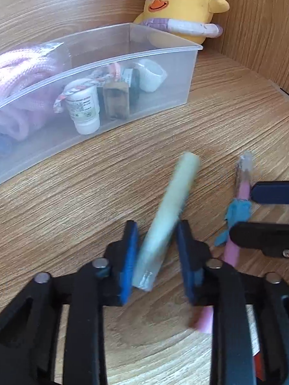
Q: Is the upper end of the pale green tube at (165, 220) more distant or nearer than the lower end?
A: More distant
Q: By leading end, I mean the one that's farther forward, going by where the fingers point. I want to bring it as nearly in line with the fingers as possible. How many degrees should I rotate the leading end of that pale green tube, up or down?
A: Turn it 40° down
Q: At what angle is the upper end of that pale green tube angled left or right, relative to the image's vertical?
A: 22° right
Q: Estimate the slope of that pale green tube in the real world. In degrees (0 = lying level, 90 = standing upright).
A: 1°
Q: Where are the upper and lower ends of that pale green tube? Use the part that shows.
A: (191, 153) and (137, 287)
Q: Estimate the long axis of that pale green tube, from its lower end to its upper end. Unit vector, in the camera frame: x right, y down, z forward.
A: (0.39, -0.80, 0.45)
